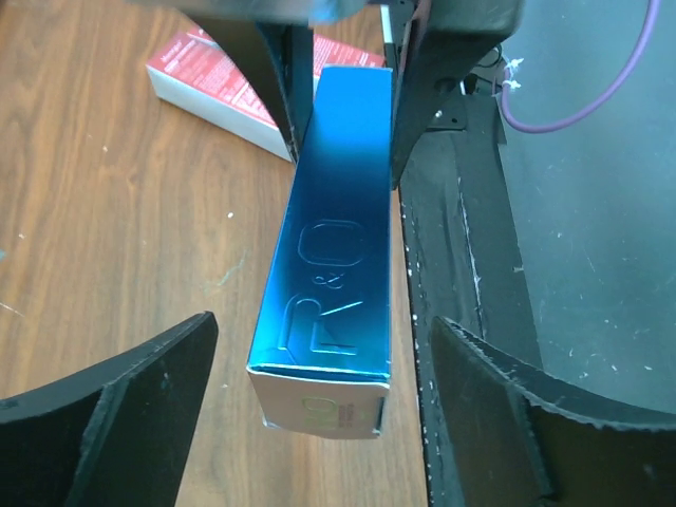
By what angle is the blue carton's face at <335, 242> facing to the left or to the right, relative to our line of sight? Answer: left by 2°
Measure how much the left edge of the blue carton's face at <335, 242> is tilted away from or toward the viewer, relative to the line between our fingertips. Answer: away by 2°
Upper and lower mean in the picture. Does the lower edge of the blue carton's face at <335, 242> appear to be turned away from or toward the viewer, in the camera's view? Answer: toward
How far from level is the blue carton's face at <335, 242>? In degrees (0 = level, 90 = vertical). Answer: 20°
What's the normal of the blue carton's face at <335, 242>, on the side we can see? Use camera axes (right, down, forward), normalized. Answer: (-0.03, -0.66, -0.75)
